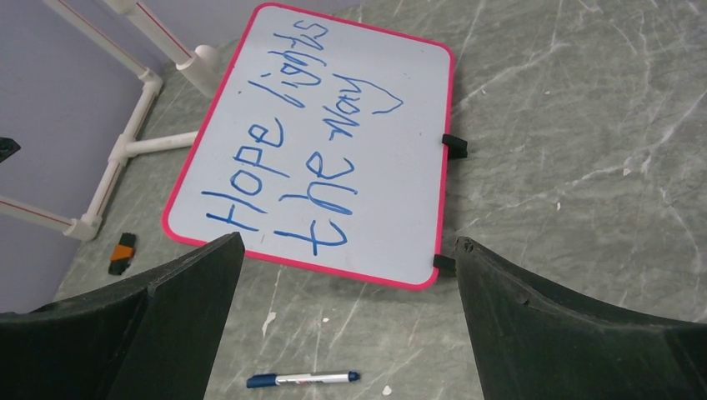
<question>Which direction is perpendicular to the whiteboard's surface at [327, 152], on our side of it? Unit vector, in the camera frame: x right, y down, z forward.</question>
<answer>x=0.13, y=-0.41, z=-0.90</answer>
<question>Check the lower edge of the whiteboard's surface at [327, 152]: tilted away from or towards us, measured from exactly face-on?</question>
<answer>towards</answer>
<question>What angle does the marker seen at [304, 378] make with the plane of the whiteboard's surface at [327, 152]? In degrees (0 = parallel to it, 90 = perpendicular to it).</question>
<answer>31°</answer>
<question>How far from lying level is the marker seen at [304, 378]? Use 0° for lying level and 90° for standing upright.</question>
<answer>0°</answer>
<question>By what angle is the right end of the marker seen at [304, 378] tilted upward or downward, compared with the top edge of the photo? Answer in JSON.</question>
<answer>{"direction": "up", "degrees": 2}</answer>
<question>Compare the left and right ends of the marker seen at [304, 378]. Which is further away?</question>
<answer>left</answer>
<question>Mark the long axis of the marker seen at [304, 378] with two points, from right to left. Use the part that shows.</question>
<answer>[359, 376] and [246, 381]</answer>
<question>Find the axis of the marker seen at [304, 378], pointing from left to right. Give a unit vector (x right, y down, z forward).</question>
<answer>x=0.91, y=-0.21, z=-0.35</answer>
